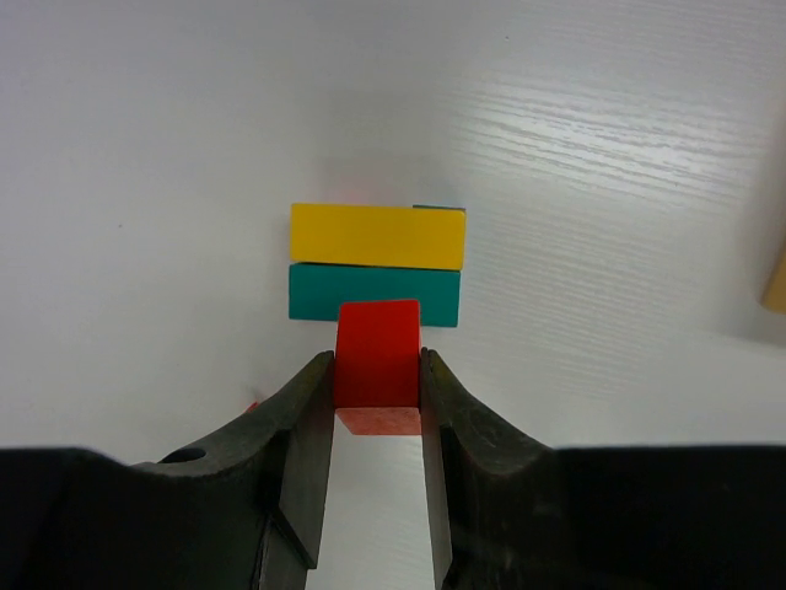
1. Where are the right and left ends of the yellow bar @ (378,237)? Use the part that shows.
(464,237) and (291,237)
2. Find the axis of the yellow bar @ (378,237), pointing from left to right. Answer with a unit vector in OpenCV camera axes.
[0.99, 0.02, -0.10]
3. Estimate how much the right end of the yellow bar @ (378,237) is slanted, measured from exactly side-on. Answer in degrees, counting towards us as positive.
8
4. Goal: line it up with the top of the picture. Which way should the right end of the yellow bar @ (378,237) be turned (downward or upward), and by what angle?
0°
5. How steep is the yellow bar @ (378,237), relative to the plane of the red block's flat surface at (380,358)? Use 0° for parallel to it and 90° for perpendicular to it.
2°
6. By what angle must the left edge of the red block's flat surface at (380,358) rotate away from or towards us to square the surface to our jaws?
turn it towards us by 5°
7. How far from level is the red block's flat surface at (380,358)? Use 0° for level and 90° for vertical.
43°
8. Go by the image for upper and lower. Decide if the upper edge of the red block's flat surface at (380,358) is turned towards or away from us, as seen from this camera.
away from us
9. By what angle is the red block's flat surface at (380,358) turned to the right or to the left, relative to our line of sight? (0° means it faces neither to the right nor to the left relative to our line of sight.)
to the left by 9°
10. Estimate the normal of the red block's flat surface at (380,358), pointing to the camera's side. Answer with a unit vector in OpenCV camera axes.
[-0.11, -0.57, -0.82]
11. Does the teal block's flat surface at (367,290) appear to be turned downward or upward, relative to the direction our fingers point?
upward
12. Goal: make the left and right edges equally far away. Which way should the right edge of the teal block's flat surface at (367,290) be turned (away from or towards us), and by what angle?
turn it away from us by 8°
